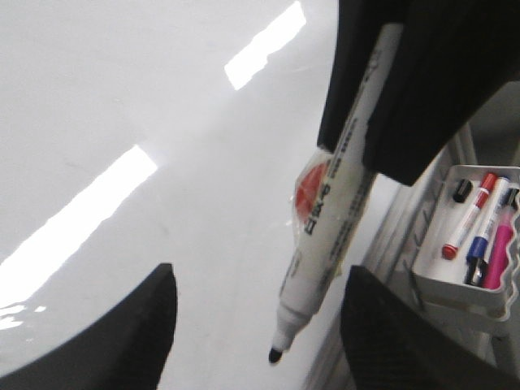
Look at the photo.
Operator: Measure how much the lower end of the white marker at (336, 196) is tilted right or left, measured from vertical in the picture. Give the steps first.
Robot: Ends: lower (281, 366); upper (394, 22)
Result: Left by 18 deg
